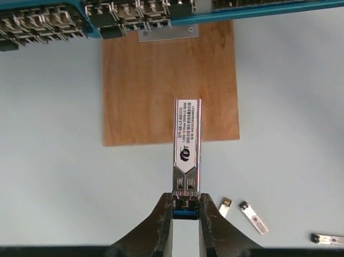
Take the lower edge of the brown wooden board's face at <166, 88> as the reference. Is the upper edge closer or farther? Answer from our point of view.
Farther.

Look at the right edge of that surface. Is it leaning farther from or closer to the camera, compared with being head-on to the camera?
Closer to the camera.

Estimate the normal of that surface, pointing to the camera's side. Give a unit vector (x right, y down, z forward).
[-0.12, -0.18, -0.98]

